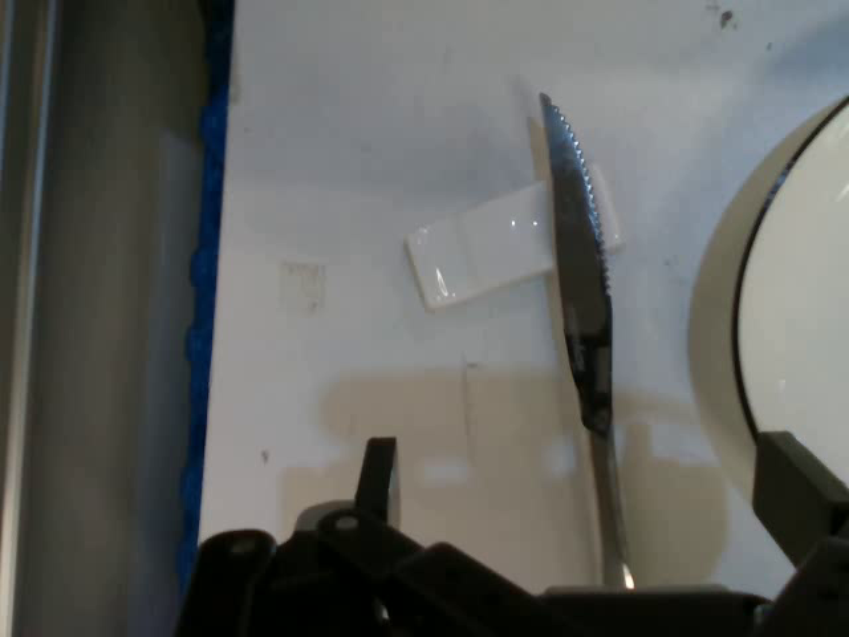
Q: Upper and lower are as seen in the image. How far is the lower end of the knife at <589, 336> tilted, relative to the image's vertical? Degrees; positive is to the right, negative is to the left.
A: 6
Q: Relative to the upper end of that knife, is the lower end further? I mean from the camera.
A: Yes
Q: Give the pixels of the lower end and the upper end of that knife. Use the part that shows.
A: <618, 589> and <563, 90>
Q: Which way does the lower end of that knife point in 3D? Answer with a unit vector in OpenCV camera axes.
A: x=0.13, y=0.99, z=0.10
